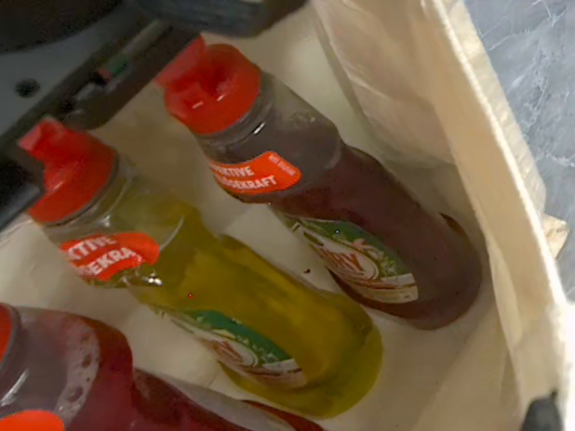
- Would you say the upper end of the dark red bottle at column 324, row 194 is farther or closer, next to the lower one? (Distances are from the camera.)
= closer
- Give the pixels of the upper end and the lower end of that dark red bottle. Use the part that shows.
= column 186, row 47 and column 451, row 329
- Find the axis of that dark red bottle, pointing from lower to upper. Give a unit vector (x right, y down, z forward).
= [-0.57, -0.55, -0.61]
